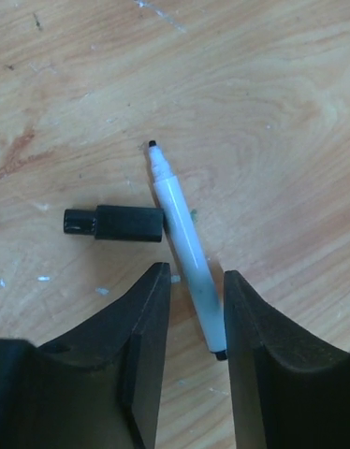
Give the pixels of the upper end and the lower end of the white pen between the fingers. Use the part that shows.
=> column 151, row 140 and column 226, row 359
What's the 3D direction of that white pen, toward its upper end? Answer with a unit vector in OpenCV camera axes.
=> x=-0.32, y=-0.94, z=-0.10
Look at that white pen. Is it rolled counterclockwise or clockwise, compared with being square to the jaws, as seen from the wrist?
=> CCW
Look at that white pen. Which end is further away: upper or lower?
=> lower
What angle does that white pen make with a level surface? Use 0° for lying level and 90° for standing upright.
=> 0°
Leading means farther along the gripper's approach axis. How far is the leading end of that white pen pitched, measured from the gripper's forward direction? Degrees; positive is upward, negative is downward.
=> 48
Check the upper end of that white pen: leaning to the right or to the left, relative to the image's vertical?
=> left
